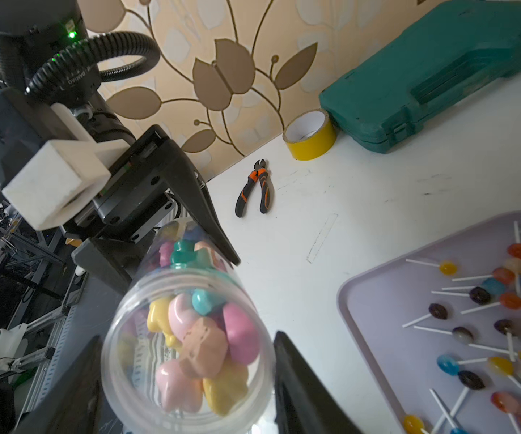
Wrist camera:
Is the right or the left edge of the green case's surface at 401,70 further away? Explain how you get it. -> Normal (right, down, forward): [-0.42, -0.51, -0.75]
Result: Left.
